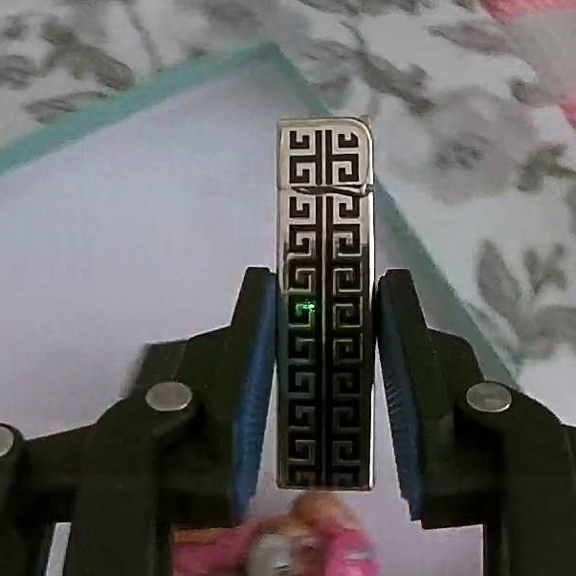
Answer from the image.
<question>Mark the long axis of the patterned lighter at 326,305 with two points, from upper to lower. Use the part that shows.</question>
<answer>324,117 and 327,491</answer>
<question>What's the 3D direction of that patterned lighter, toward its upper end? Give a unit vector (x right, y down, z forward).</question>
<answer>(0.00, -1.00, 0.04)</answer>
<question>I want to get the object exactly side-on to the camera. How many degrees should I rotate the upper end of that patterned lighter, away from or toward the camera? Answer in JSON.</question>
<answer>{"turn": "none", "degrees": 0}</answer>
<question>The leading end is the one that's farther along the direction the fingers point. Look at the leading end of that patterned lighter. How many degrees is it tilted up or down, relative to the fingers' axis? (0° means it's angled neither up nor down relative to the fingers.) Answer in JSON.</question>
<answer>{"direction": "up", "degrees": 58}</answer>
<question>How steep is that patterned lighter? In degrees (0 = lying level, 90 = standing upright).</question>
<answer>17 degrees</answer>
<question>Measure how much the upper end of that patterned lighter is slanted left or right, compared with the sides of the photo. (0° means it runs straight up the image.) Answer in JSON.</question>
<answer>{"direction": "none", "degrees": 0}</answer>
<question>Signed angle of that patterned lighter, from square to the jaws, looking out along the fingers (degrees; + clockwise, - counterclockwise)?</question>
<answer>0</answer>
